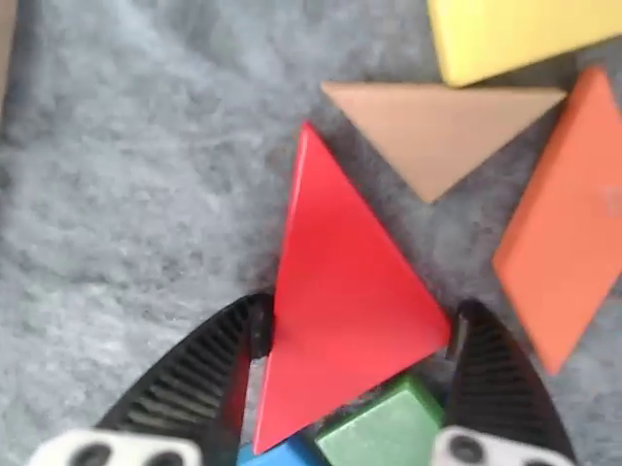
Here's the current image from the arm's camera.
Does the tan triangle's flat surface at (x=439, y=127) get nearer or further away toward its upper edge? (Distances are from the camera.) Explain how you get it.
Normal (right, down, forward): x=-0.01, y=0.44, z=-0.90
Result: Nearer.
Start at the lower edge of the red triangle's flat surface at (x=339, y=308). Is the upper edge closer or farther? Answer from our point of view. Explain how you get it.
Normal (right, down, forward): x=0.02, y=0.43, z=-0.90
Result: Closer.
